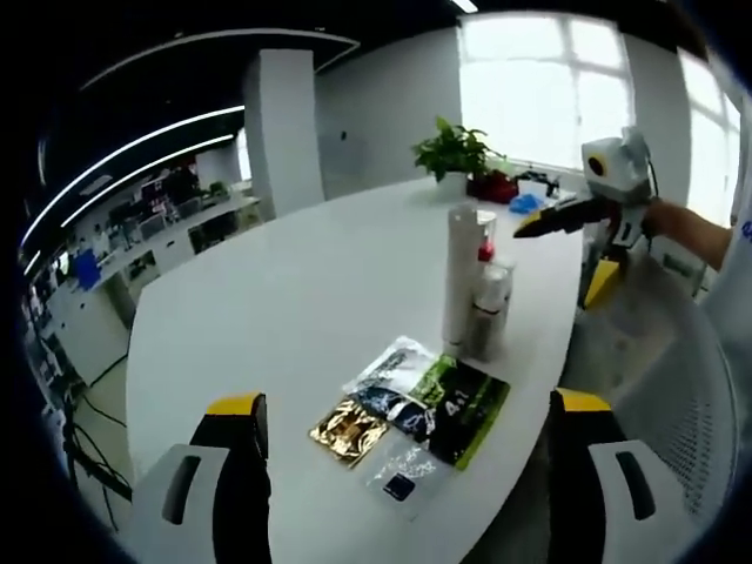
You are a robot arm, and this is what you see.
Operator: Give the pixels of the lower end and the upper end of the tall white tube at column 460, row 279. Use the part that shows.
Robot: column 451, row 355 and column 466, row 203
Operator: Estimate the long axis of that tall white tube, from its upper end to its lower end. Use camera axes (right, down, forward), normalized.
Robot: x=0.07, y=0.88, z=0.47
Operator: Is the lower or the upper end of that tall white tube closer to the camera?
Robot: upper
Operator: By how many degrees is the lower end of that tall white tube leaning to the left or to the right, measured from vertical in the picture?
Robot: 6° left
